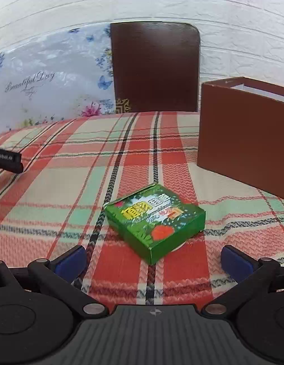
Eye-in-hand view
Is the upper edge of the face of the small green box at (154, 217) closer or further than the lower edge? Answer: Further
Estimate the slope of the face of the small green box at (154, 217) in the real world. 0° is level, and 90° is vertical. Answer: 2 degrees
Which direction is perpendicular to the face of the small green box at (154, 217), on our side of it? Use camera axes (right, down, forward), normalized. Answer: [-0.08, -0.82, -0.57]
